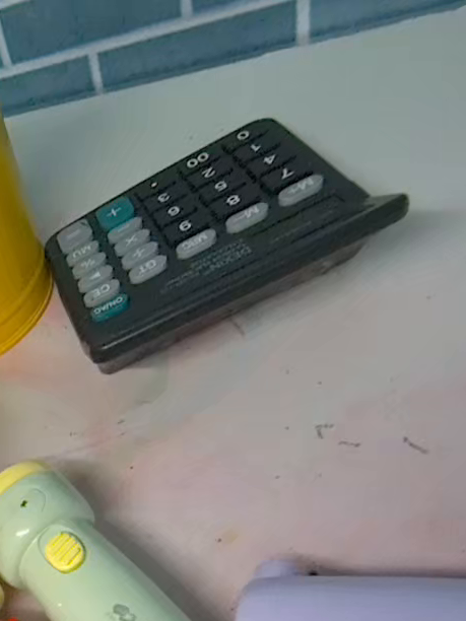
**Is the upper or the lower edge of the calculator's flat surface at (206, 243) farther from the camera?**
Upper

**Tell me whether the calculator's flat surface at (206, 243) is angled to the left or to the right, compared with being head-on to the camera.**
Left

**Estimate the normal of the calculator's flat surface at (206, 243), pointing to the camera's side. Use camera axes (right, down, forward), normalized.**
x=-0.16, y=-0.79, z=-0.59

